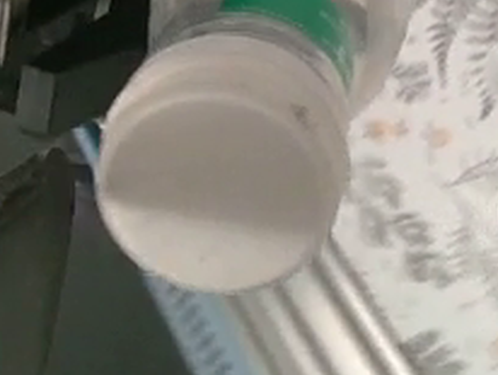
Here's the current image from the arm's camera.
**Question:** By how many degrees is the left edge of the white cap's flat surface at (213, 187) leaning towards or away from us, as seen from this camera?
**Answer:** away from us by 9 degrees

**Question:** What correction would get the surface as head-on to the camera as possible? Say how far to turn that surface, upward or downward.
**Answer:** turn it upward by 27 degrees

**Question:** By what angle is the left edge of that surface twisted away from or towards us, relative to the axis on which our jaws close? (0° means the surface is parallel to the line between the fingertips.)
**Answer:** away from us by 3 degrees

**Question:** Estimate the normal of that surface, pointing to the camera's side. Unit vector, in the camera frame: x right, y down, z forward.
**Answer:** x=-0.11, y=0.45, z=-0.89

